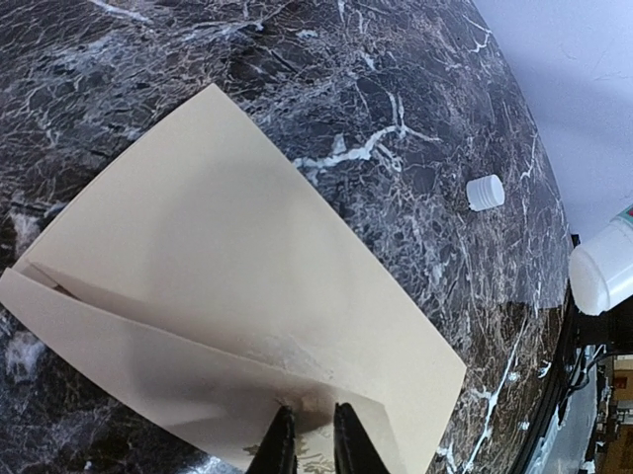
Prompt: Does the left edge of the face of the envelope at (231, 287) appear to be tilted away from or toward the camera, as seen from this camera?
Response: toward the camera

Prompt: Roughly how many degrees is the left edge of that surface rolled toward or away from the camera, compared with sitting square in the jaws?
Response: 37° toward the camera

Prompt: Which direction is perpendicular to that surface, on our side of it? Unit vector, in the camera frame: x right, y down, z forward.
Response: [0.61, -0.19, -0.77]

